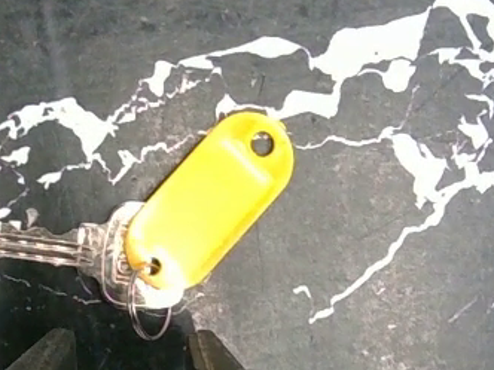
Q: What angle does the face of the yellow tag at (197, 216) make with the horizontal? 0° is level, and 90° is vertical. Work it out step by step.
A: Normal (right, down, forward): x=0.19, y=0.00, z=-0.98
Up: x=0.28, y=0.00, z=-0.96
Result: 5 degrees
